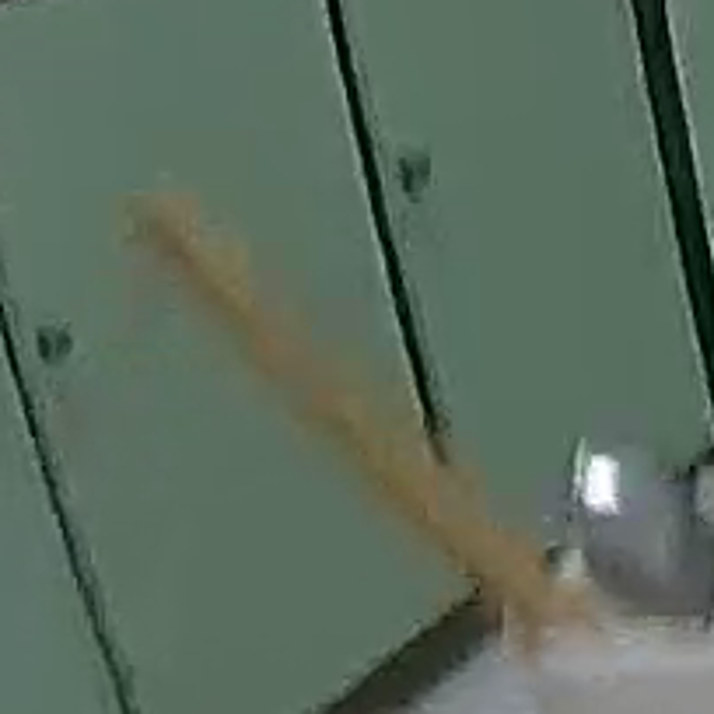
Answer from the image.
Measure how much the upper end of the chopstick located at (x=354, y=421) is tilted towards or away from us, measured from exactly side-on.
13 deg towards

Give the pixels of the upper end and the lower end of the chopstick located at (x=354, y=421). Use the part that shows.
(x=135, y=197) and (x=579, y=643)

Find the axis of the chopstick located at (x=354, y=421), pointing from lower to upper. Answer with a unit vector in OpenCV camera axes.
[-0.69, -0.69, -0.20]

